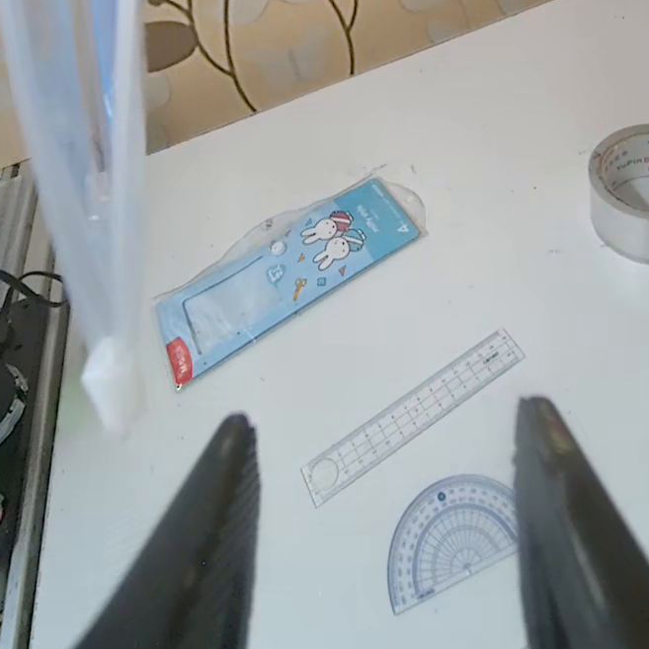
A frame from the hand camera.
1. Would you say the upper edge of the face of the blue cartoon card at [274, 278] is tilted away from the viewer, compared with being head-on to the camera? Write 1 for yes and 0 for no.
1
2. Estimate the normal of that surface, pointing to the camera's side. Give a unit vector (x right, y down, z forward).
(-0.28, -0.58, -0.77)
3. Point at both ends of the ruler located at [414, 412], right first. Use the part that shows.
[514, 339] and [307, 489]
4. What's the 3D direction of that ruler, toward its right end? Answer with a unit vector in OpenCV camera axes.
(0.87, -0.49, 0.07)
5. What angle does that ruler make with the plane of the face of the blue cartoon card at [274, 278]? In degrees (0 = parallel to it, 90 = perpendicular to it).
1°.
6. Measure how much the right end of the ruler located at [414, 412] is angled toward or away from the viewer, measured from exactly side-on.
Away by 7°.
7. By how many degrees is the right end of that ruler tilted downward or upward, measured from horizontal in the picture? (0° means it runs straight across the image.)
Up by 36°.
